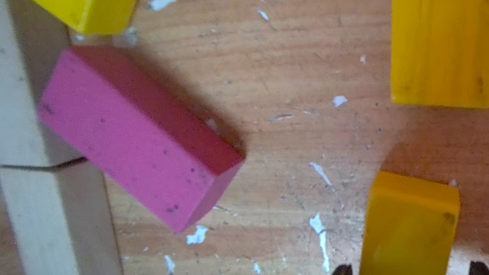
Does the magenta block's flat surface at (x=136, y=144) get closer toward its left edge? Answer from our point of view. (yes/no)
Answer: No
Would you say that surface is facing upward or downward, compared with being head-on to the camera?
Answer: Down
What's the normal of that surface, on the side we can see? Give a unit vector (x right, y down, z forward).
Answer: x=-0.57, y=0.27, z=-0.78
